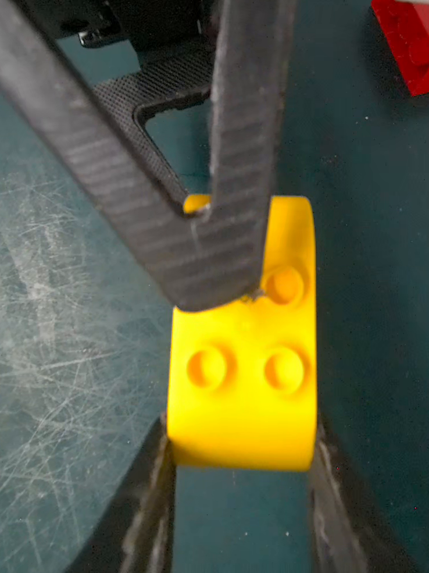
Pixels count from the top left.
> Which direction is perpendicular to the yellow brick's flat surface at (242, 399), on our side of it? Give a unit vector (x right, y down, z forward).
[-0.06, -0.09, -0.99]
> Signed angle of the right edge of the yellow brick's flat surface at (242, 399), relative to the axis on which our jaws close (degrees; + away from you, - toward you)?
-1
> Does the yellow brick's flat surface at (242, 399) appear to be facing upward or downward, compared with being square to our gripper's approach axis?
Up.
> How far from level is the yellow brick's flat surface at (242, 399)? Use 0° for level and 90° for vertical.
5 degrees.
